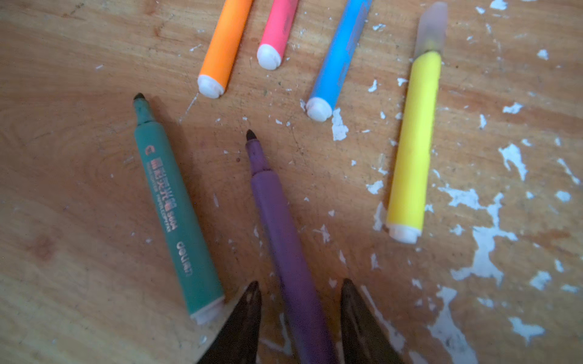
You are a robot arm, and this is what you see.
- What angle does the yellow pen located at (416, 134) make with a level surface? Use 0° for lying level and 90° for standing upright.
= 0°.
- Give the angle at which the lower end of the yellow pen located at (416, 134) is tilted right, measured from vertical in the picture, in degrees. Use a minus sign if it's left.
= -8
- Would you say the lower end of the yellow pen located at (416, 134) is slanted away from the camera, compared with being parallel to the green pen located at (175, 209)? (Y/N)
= N
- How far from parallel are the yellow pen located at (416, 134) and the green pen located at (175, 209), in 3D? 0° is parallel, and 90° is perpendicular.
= 44°.
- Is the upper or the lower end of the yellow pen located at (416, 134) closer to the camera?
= Lower.
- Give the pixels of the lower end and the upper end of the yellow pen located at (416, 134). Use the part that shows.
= (400, 242) and (436, 2)
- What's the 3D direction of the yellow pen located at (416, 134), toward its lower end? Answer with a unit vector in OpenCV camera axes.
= [-0.29, 0.93, -0.21]
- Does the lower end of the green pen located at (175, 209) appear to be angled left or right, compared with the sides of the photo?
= Right.
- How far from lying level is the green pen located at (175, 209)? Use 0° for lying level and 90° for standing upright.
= 1°.
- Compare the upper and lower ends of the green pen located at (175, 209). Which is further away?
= Upper.
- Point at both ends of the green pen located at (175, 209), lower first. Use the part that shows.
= (211, 320) and (137, 93)
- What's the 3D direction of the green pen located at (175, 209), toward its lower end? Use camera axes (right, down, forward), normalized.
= [0.46, 0.85, -0.26]
